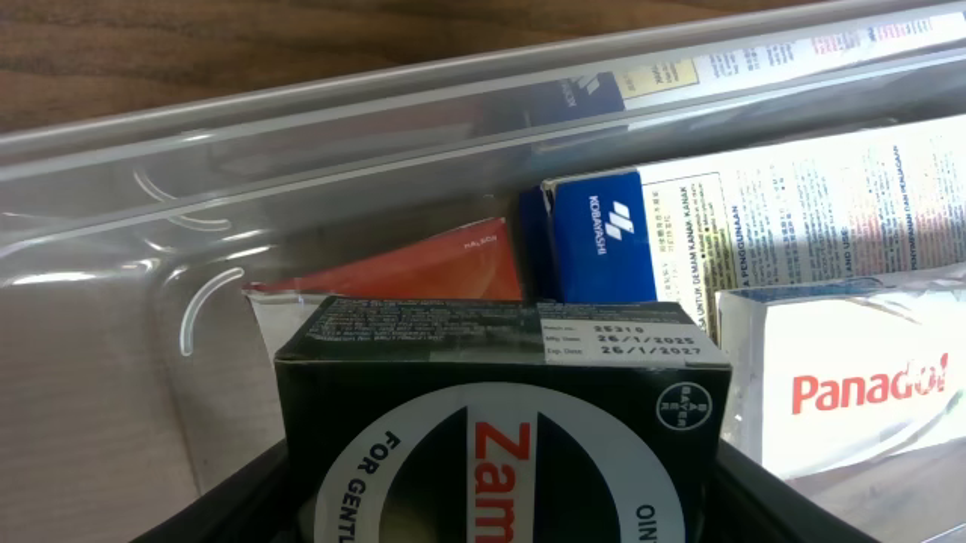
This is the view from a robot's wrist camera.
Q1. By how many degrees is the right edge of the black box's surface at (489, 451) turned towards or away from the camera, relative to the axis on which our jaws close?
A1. 0 deg.

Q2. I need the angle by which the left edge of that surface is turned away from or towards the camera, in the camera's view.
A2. 0 deg.

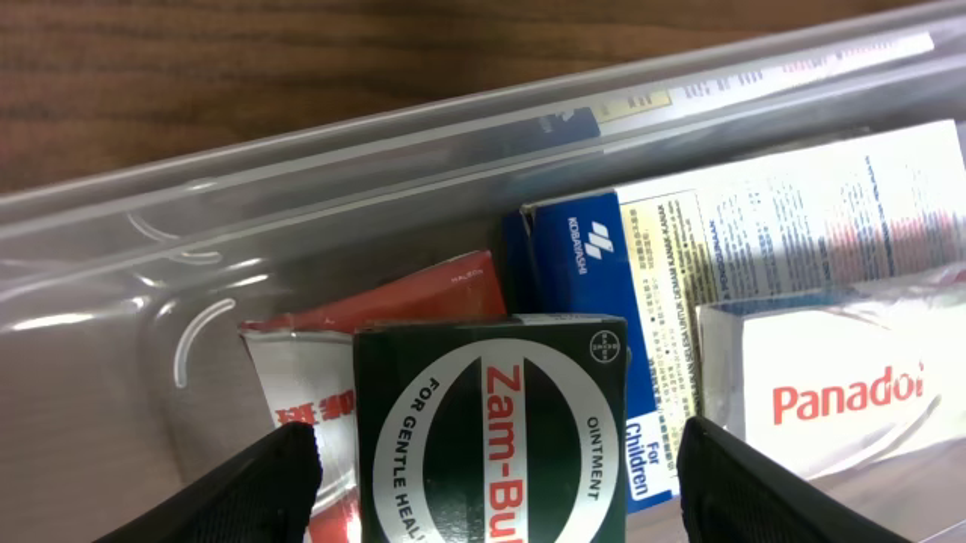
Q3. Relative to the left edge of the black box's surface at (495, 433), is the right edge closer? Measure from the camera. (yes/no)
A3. No.

